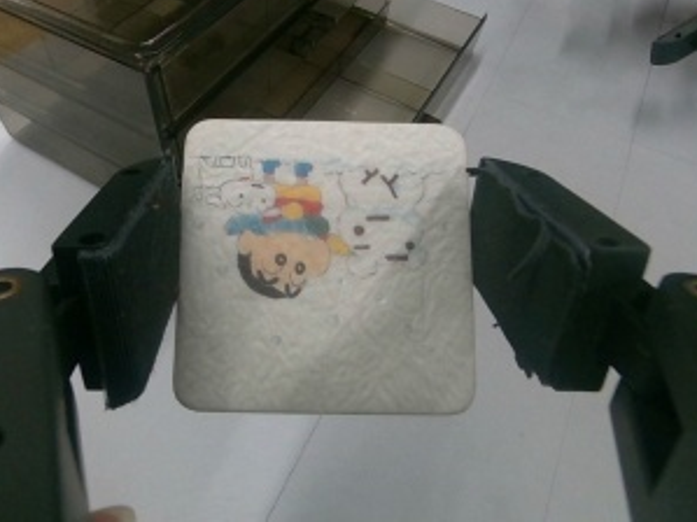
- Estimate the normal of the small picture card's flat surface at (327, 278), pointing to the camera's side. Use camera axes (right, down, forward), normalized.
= [0.15, -0.10, -0.98]
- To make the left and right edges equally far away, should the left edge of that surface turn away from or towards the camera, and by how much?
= Turn it 6° away from the camera.
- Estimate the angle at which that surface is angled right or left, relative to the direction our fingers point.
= 2° right.
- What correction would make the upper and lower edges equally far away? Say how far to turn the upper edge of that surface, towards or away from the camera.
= Turn it 4° towards the camera.
